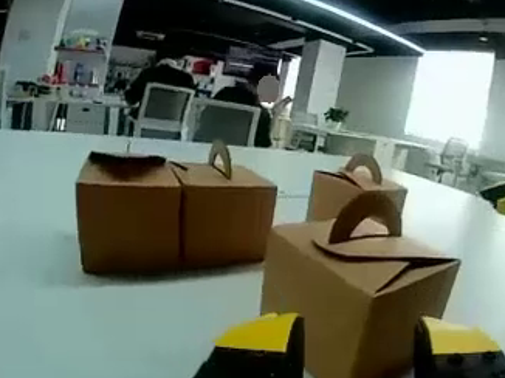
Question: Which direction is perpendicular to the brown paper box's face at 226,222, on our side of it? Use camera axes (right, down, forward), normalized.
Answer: [0.42, 0.29, -0.86]

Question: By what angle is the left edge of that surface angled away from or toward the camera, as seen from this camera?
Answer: toward by 23 degrees

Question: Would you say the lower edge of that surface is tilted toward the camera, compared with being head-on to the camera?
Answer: no

